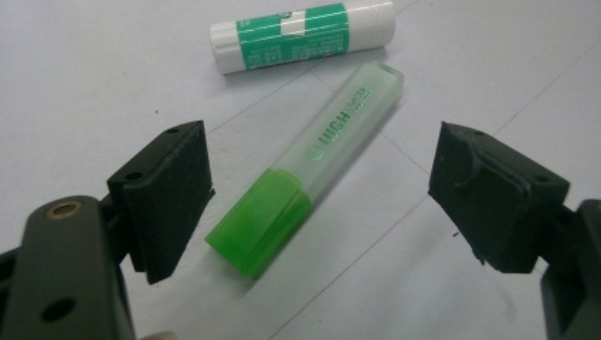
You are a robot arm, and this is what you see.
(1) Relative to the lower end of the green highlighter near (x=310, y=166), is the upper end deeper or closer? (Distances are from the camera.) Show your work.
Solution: Ends: upper (x=395, y=68); lower (x=226, y=261)
Axis, lower to upper (right, down, forward): (0.63, -0.71, 0.32)
Result: deeper
